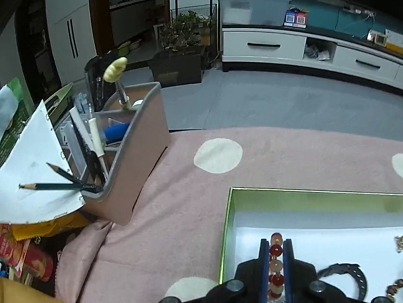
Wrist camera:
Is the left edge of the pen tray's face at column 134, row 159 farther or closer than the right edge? Closer
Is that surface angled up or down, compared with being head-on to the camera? Down
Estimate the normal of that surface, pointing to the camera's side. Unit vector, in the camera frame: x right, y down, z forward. (0.94, 0.14, -0.30)
